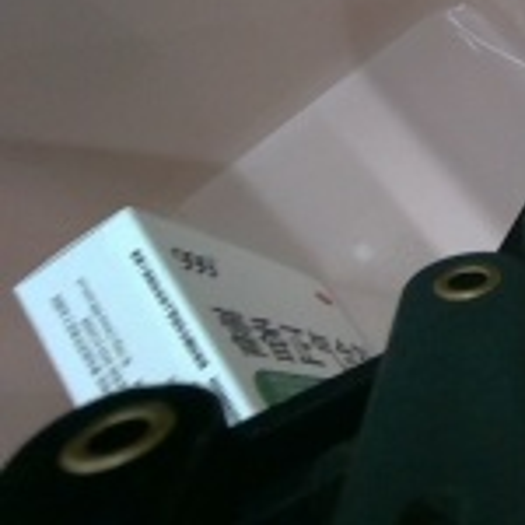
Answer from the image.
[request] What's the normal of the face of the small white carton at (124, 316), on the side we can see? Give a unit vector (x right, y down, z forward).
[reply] x=-0.53, y=-0.23, z=-0.82
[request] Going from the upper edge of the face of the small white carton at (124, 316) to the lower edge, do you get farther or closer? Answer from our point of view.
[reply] Closer.
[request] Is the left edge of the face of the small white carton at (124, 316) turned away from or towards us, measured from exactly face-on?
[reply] Away from us.
